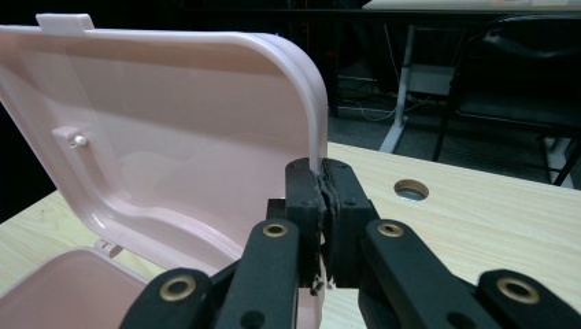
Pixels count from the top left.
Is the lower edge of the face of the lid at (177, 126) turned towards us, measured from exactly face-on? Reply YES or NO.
NO
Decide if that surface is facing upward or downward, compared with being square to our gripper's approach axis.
down
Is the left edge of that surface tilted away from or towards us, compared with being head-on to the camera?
away
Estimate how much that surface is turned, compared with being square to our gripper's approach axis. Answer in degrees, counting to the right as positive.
-25
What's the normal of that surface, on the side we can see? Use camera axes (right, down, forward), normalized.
x=-0.41, y=0.48, z=-0.78
